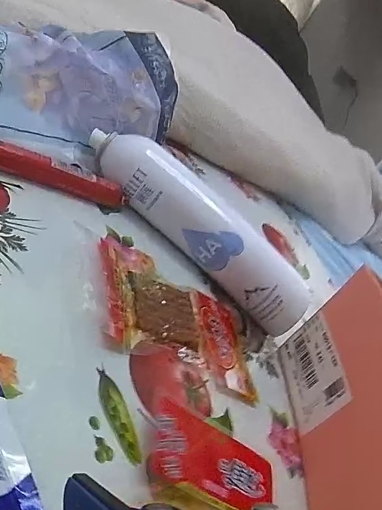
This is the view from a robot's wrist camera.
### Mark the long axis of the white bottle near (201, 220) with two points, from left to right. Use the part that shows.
(95, 128) and (296, 323)

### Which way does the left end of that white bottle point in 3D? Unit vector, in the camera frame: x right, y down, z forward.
(-0.73, -0.68, -0.08)

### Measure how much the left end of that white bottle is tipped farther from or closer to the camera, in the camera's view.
3 degrees closer.

